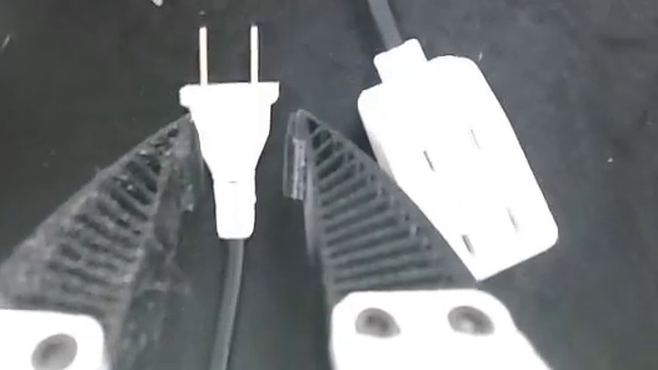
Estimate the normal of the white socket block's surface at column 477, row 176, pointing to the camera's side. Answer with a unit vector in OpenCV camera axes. [0.10, 0.18, -0.98]
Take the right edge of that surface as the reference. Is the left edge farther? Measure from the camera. Nope
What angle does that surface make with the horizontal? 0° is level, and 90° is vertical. 4 degrees
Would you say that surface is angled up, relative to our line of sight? Nope
